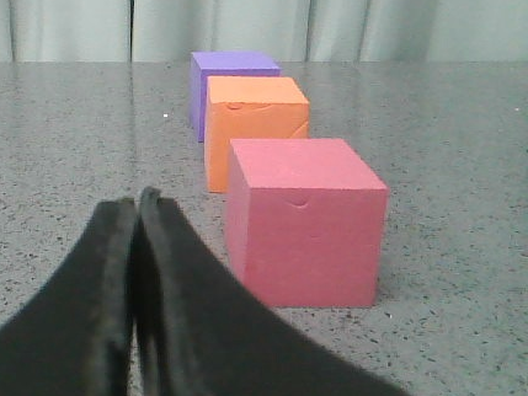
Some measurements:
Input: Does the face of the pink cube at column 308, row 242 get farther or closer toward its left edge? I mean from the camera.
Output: Closer
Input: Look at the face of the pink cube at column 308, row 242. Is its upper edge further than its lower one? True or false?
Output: False
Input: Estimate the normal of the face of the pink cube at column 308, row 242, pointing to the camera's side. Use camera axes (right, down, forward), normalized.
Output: (0.13, 0.45, -0.88)
